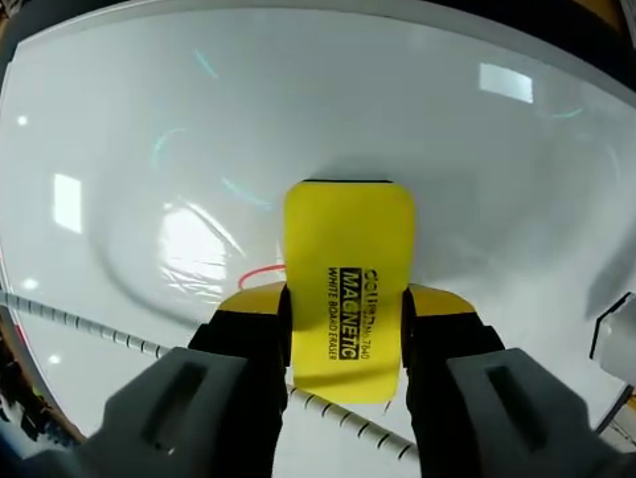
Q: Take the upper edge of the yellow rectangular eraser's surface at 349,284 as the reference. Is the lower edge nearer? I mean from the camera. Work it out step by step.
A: Normal (right, down, forward): [-0.11, 0.21, -0.97]
Result: No
